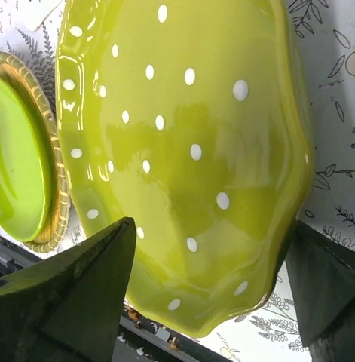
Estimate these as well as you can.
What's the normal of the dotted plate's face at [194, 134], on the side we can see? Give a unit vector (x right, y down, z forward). (-0.72, 0.14, -0.69)
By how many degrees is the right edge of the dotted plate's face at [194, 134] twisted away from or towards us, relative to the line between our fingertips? towards by 40 deg
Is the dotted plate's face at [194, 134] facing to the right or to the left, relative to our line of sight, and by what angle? left by 43 deg
